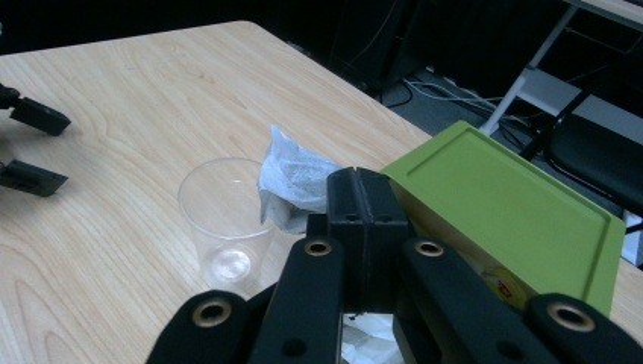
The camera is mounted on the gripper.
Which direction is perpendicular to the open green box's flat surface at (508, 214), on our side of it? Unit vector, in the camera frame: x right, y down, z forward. x=0.26, y=-0.69, z=-0.68
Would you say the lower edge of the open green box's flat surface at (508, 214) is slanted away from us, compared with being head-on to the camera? nope
